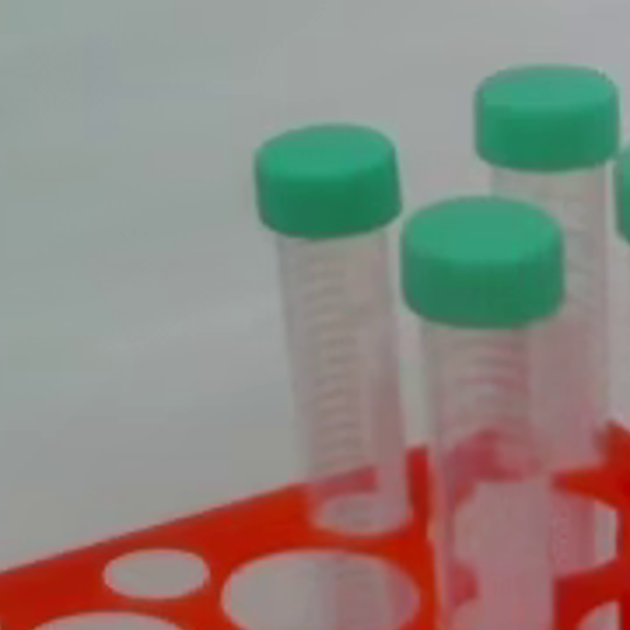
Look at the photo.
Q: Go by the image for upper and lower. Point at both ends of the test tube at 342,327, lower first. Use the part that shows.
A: 362,534 and 323,126
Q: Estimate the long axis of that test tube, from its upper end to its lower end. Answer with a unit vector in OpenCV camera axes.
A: [0.06, 0.81, 0.58]
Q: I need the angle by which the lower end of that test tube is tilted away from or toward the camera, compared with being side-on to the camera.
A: Away from the camera by 36 degrees.
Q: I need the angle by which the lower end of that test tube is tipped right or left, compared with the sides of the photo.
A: Right by 5 degrees.
